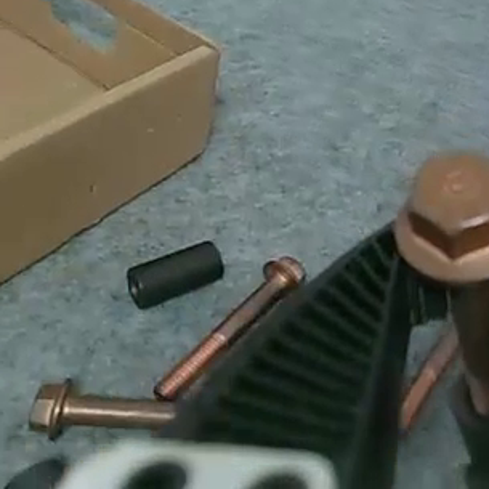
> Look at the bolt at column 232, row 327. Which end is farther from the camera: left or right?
The right end
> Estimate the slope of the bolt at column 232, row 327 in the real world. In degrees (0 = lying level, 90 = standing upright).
6°
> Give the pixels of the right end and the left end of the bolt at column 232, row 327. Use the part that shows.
column 299, row 262 and column 159, row 399
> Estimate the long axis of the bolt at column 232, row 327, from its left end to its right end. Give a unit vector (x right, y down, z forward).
[0.66, -0.60, 0.44]
